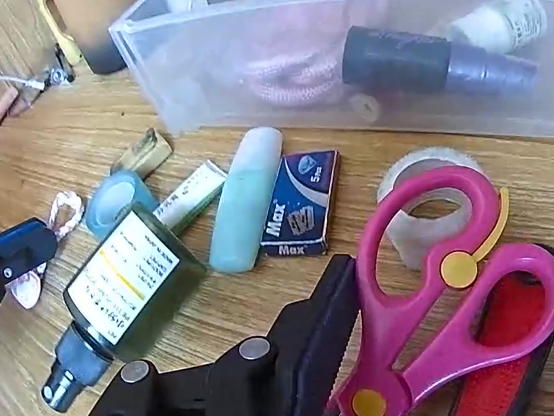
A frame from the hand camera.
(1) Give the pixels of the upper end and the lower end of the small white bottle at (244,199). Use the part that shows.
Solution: (265,125) and (228,274)
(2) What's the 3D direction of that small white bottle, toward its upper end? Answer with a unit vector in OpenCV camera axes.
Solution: x=0.17, y=-0.84, z=0.51
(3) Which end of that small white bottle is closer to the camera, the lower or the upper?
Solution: Lower.
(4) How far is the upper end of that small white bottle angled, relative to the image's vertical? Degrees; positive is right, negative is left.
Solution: 14
